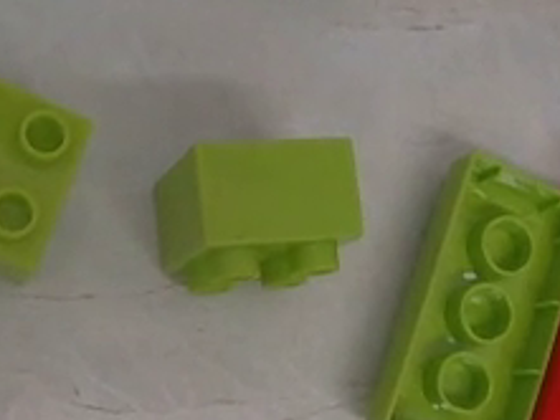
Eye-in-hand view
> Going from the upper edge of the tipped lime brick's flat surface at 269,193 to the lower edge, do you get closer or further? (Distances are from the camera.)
closer
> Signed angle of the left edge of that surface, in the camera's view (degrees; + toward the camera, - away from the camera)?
21
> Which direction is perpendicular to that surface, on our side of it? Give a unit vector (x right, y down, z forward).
(0.36, -0.25, -0.90)
